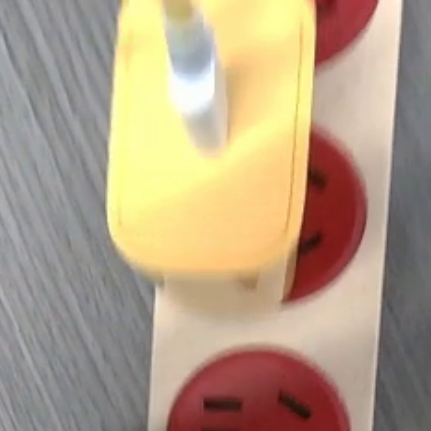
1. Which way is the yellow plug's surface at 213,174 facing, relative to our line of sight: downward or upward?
Up
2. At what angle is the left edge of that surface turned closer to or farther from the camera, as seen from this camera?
Farther by 5°
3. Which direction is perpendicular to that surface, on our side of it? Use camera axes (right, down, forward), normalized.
[-0.08, -0.24, -0.97]
